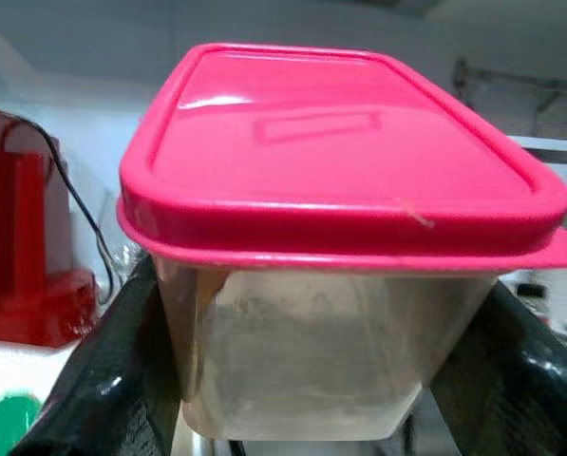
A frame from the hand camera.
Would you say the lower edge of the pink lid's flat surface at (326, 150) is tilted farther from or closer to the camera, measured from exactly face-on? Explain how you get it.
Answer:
Normal (right, down, forward): [0.07, -0.77, -0.63]
Result: closer to the camera
